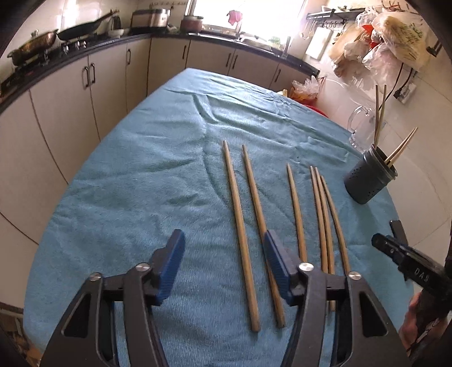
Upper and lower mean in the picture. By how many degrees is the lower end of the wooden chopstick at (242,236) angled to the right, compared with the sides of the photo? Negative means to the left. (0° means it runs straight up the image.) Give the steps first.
Ends: lower (256,331); upper (225,140)
Result: 9
